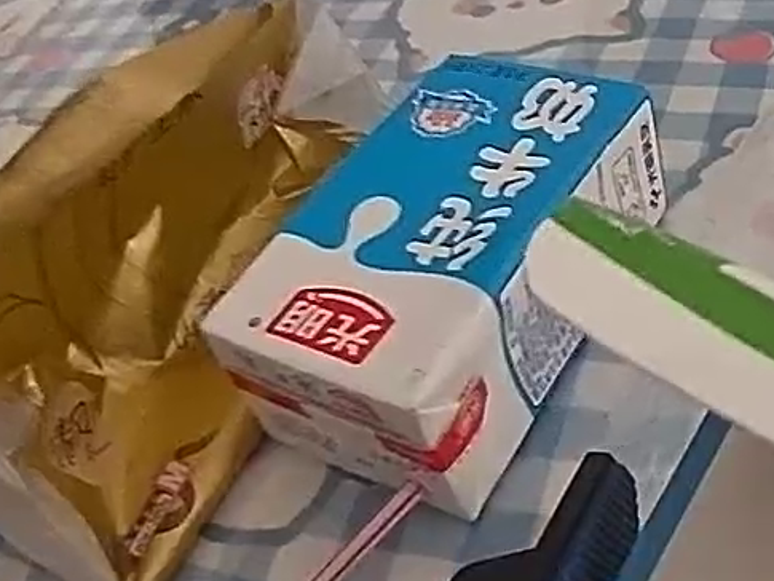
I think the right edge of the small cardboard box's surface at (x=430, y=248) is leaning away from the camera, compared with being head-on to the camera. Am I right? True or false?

False.

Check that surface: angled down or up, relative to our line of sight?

Up.

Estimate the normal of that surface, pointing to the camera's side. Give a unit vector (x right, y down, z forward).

[-0.30, -0.69, -0.66]

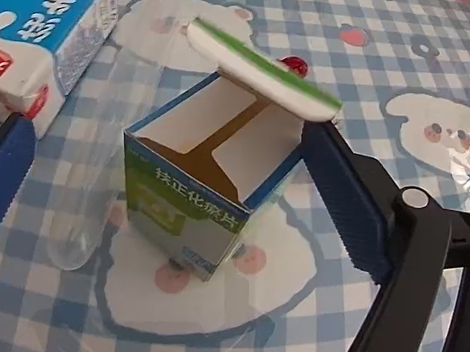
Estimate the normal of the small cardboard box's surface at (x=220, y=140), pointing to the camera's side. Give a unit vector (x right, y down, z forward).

[0.18, -0.56, -0.81]

